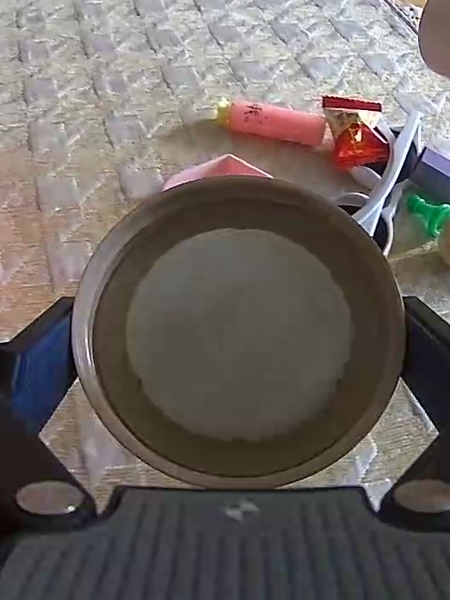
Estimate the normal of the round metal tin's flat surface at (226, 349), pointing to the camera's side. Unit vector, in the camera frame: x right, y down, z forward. x=0.02, y=-0.36, z=-0.93
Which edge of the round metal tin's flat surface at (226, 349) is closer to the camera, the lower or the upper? the lower edge
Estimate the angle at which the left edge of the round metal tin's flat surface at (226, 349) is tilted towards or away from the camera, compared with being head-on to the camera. 1 degree towards the camera
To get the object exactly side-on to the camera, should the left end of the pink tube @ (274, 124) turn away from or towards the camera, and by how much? turn it 5 degrees towards the camera
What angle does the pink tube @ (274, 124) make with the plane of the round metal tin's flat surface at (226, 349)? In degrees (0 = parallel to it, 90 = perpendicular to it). 3 degrees
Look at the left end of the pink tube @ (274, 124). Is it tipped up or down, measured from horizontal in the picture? up
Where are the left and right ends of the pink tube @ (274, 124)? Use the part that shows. (215, 114) and (333, 135)
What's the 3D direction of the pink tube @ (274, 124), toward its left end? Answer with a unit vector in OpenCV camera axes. x=-0.97, y=-0.21, z=0.11
